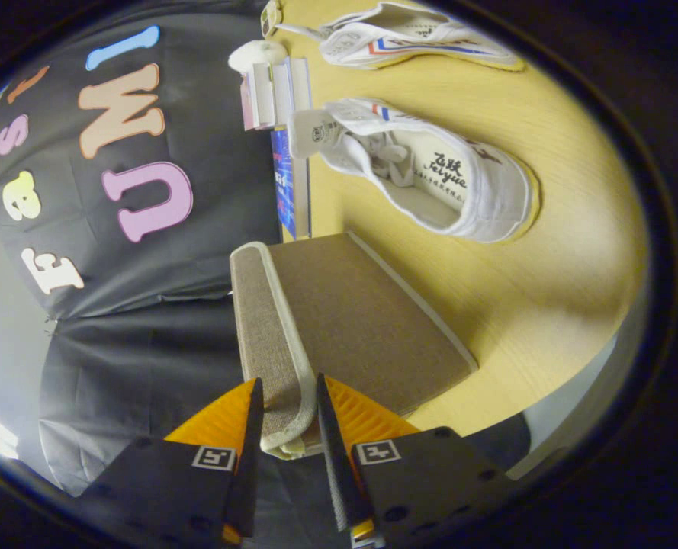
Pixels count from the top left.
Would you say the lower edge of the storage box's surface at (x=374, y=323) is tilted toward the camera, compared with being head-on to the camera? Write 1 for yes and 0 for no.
1
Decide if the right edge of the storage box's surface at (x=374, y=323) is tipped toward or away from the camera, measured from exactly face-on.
Away
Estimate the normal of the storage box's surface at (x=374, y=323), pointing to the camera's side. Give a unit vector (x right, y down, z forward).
[0.09, -0.79, -0.60]
